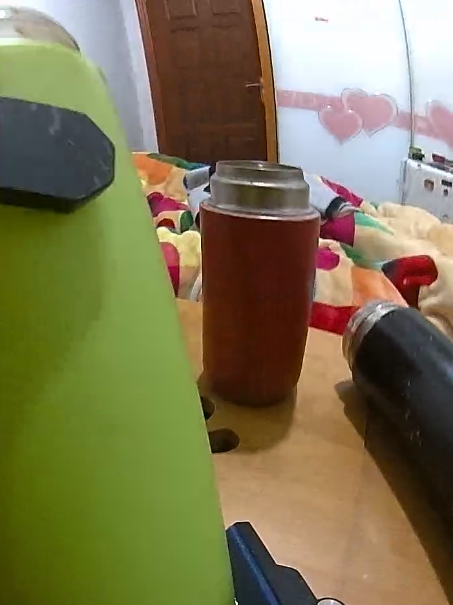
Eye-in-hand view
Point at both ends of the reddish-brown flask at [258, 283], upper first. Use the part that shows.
[260, 161] and [246, 406]
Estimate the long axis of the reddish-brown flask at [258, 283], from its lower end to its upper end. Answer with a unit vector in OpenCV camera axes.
(0.05, -0.91, -0.42)
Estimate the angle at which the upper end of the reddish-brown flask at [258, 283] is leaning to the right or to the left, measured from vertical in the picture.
to the right by 3 deg
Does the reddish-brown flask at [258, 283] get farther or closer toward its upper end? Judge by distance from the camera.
closer
